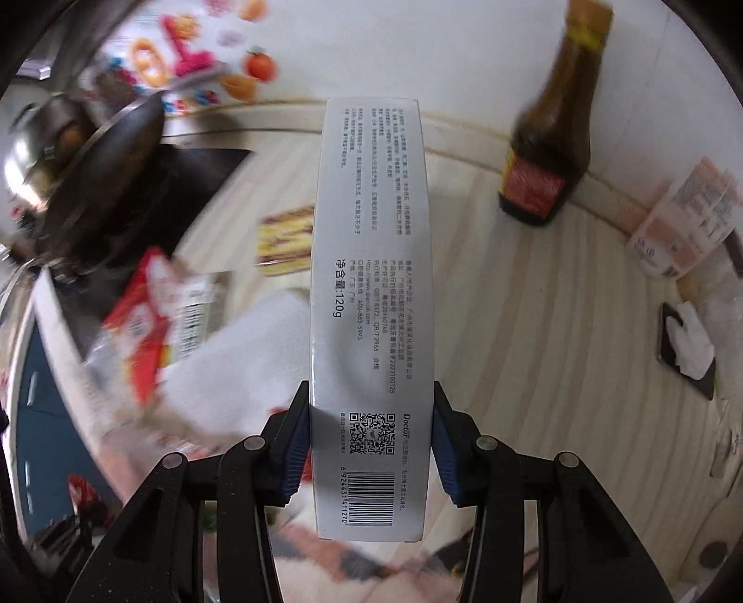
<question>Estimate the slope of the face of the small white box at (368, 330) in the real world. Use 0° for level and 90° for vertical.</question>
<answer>15°</answer>
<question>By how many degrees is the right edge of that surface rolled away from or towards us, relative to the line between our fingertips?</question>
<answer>1° towards</answer>
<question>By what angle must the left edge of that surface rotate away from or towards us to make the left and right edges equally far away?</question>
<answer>turn it 1° towards us</answer>
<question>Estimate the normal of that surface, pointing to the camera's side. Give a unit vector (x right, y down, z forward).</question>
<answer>(-0.01, -0.13, -0.99)</answer>
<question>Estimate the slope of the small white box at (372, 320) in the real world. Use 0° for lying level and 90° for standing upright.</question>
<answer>14°</answer>
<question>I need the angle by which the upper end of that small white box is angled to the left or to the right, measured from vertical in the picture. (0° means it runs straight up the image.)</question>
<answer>0°</answer>
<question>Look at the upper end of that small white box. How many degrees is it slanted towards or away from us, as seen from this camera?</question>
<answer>7° away</answer>
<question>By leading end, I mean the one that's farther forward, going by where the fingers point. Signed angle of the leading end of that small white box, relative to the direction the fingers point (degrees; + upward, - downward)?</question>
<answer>70</answer>
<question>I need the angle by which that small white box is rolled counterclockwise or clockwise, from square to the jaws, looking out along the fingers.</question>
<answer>0°</answer>
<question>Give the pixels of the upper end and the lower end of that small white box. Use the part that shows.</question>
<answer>(372, 98) and (371, 542)</answer>
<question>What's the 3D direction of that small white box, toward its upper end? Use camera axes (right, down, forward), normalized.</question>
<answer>(0.00, -0.99, 0.13)</answer>
